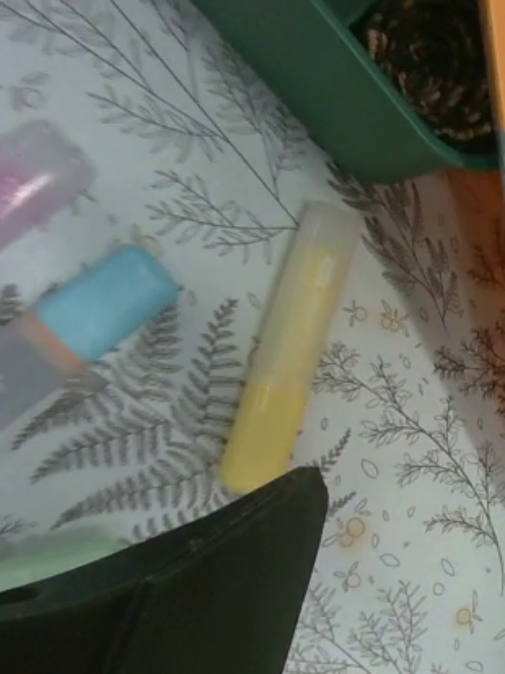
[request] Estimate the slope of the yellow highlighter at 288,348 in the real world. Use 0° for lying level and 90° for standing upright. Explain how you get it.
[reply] Ends: upper 333,204; lower 244,494
Axis, lower to upper (right, down, forward): x=0.29, y=-0.95, z=0.11
Up: x=0.22, y=0.00, z=-0.98
Result: 2°.
